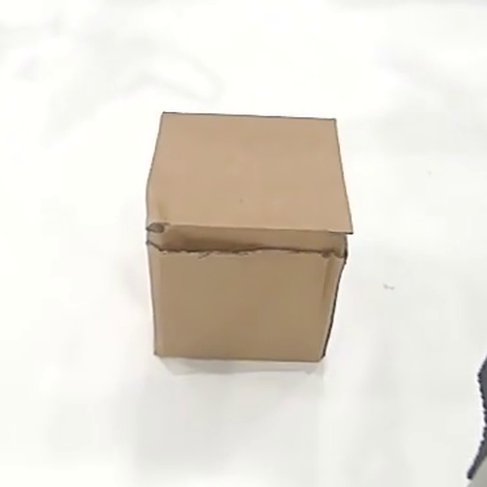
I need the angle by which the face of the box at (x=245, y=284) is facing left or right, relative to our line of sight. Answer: 0°
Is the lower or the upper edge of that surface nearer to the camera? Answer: the upper edge
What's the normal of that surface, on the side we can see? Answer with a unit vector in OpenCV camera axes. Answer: (0.00, 0.70, -0.71)
